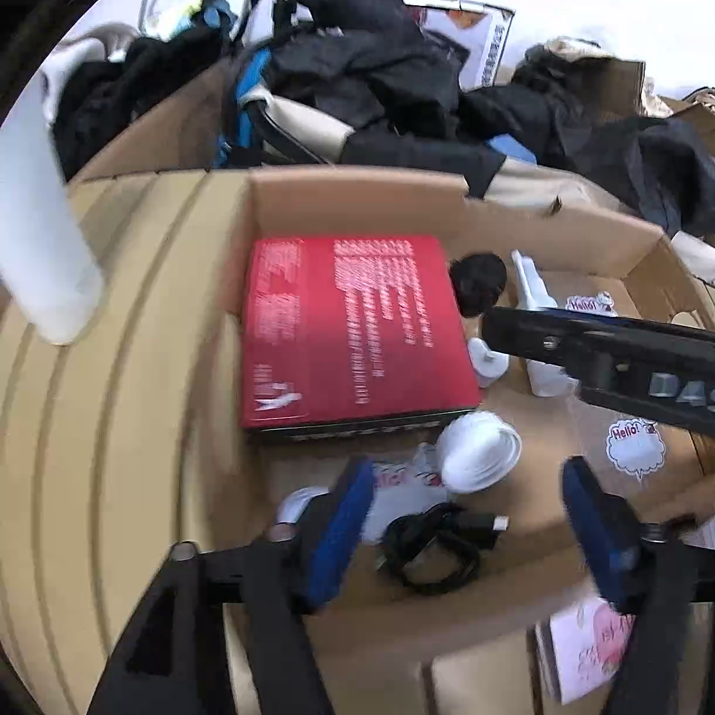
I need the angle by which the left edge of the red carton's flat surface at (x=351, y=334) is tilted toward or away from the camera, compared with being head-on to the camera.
toward the camera by 5°
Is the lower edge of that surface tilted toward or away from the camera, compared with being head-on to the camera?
toward the camera
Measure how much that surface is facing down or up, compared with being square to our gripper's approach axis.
up by 42°
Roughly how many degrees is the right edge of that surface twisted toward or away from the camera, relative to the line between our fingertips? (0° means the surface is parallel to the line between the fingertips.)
away from the camera by 19°
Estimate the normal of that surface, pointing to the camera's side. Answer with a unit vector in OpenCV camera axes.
(0.08, -0.45, -0.89)
